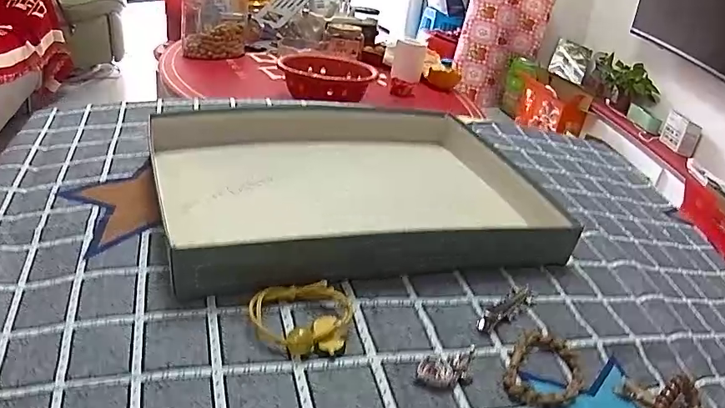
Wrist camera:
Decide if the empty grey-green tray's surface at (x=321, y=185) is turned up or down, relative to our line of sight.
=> up
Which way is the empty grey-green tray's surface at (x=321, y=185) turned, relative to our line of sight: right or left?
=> right
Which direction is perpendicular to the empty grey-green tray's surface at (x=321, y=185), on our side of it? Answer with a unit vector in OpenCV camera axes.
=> (0.17, -0.86, -0.48)
